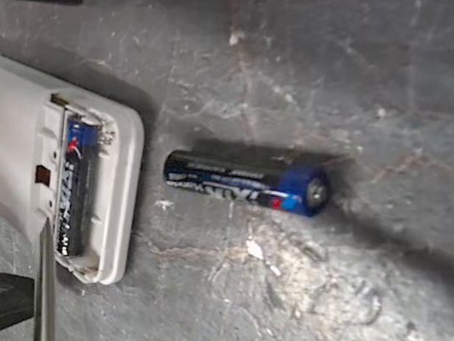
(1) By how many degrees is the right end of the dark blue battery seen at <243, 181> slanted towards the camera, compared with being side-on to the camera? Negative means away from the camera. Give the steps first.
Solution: Ends: right <330, 197>; left <164, 167>
Axis, left to right (right, down, forward): (0.77, 0.14, -0.63)
Result: 38
